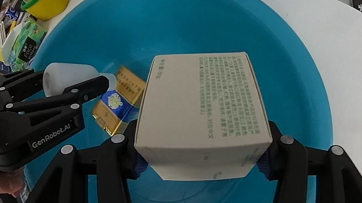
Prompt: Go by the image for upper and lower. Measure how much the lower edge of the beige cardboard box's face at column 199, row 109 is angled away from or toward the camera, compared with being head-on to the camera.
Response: 32° toward

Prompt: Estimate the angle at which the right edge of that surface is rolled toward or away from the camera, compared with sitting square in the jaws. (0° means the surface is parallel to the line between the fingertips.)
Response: 2° toward

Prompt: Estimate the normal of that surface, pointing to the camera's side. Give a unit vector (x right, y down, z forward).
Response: (-0.12, -0.57, -0.81)

